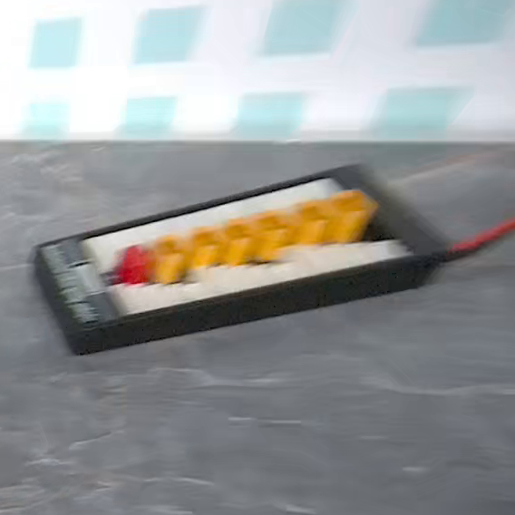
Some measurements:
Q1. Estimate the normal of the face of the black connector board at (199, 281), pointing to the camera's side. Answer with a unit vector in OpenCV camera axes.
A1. [0.23, -0.74, -0.63]

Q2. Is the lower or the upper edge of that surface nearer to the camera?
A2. lower

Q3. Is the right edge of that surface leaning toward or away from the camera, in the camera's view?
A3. away

